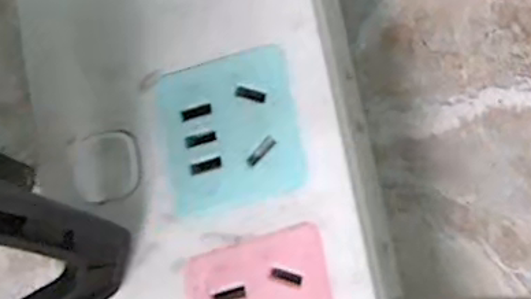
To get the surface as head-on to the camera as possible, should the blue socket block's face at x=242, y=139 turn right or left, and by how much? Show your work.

Normal (right, down, forward): [-0.23, -0.04, -0.97]
Result: Turn it 15° right.

